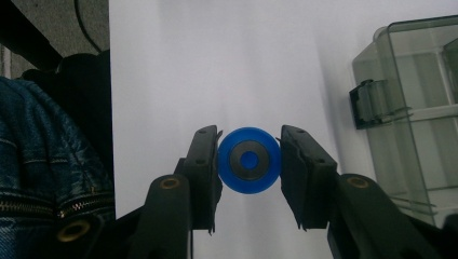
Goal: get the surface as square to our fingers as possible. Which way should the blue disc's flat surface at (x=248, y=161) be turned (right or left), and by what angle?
Turn it right by 3 deg
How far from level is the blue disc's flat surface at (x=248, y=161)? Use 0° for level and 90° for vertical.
5 deg
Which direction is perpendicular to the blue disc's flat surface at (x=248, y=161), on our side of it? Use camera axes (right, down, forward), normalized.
(-0.04, -0.05, -1.00)
